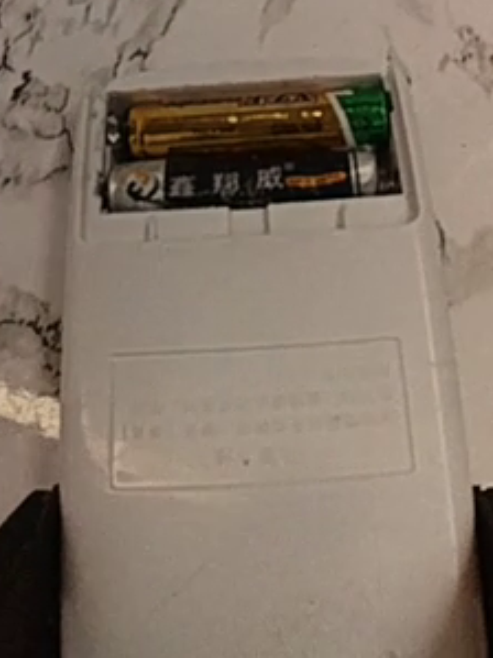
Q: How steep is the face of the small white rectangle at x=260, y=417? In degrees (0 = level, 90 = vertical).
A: 2 deg.
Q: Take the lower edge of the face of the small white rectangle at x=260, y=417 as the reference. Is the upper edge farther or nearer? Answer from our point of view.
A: Farther.
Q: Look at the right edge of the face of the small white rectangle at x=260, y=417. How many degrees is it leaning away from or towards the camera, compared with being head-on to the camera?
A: 3 deg towards the camera.
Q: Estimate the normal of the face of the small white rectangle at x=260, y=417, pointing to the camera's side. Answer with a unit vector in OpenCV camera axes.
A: (-0.08, -0.31, -0.95)
